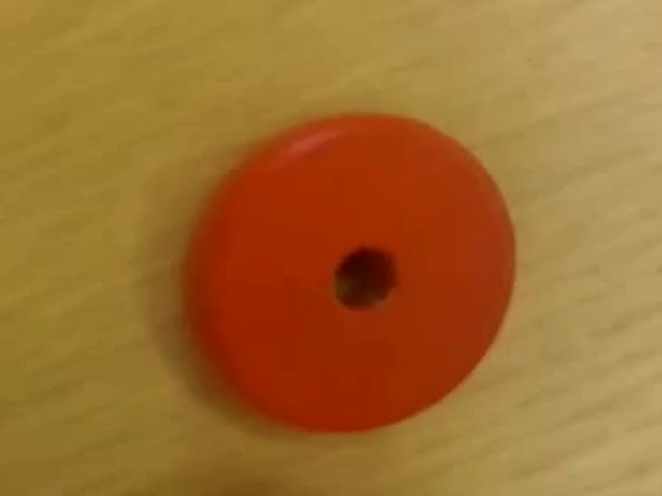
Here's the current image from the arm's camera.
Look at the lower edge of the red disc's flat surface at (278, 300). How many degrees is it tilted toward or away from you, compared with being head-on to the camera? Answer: away from me by 12°
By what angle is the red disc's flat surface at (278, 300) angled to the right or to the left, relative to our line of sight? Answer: to the right by 18°
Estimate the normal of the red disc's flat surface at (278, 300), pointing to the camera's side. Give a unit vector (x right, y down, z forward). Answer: x=0.33, y=0.17, z=-0.93
